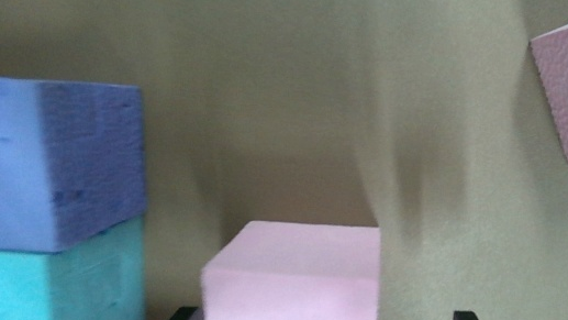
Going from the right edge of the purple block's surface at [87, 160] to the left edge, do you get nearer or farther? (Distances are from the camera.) Nearer.
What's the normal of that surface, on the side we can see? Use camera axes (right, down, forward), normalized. [0.98, 0.01, -0.22]
